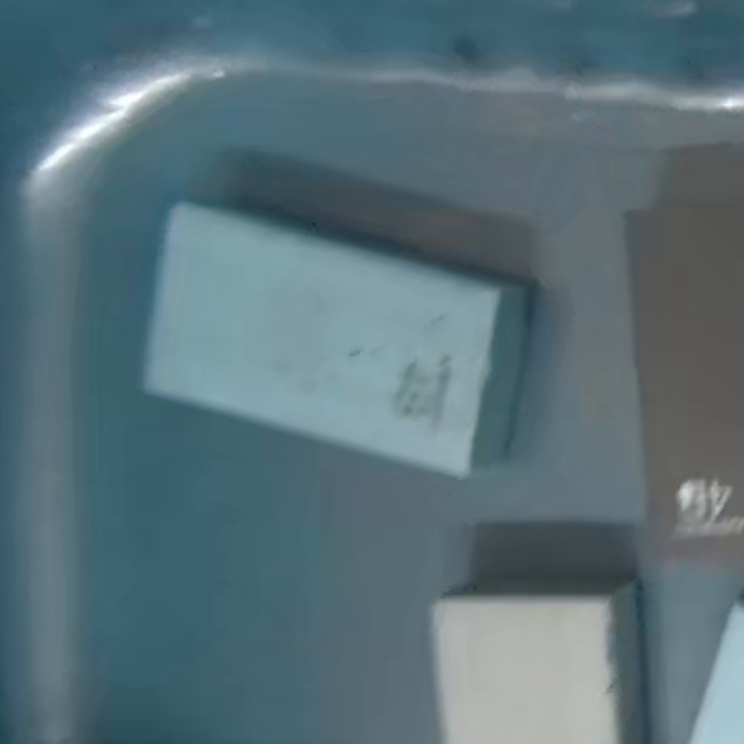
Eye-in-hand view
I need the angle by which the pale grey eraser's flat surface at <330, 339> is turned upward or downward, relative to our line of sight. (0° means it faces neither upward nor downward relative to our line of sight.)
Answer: 5 degrees down
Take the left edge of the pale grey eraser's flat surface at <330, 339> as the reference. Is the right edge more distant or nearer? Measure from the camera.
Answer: Nearer
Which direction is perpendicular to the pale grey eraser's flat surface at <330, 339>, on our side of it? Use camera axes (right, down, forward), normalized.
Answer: [-0.57, 0.10, -0.81]
